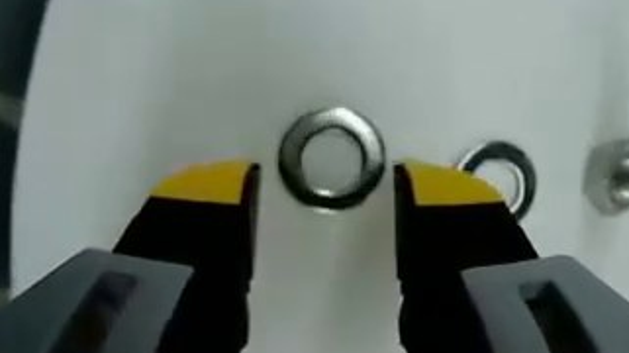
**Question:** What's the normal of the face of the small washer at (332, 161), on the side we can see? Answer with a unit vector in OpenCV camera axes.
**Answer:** x=0.01, y=0.12, z=-0.99

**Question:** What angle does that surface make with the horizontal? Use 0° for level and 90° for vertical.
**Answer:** 1 degree

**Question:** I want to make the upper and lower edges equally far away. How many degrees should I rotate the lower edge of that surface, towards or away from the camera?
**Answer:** turn it 5 degrees towards the camera

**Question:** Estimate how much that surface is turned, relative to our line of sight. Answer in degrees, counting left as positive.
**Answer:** -3

